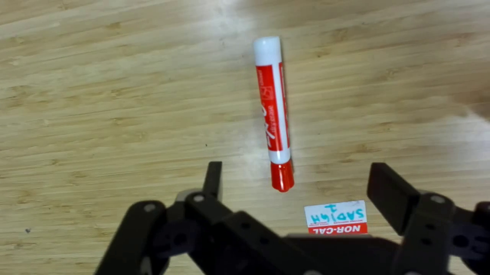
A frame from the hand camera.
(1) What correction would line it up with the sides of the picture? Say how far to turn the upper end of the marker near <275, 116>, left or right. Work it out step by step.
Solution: Ends: upper <266, 36>; lower <283, 192>
Result: turn it 6 degrees right
